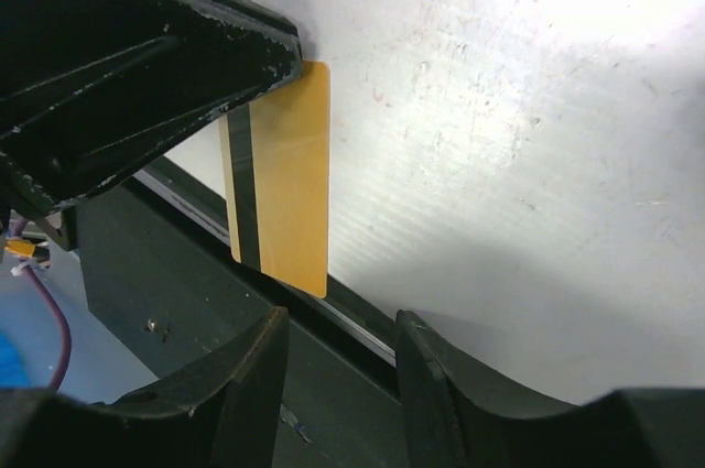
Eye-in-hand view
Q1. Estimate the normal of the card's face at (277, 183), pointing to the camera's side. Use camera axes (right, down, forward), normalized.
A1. (-0.56, 0.31, -0.77)

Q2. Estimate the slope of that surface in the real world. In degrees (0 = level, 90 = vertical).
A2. 1°

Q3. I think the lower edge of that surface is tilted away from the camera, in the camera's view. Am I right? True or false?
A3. true

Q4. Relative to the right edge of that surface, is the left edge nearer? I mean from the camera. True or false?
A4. false

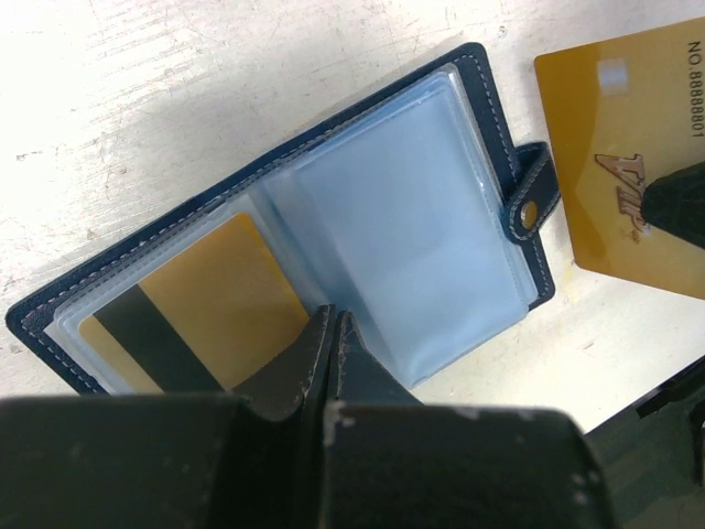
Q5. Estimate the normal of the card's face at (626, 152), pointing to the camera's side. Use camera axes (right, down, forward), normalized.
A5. (-0.80, 0.51, -0.31)

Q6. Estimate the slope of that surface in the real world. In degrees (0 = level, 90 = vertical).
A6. 83°

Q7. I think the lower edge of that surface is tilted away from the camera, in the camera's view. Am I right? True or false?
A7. true

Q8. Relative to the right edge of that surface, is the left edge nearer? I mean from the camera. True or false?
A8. false

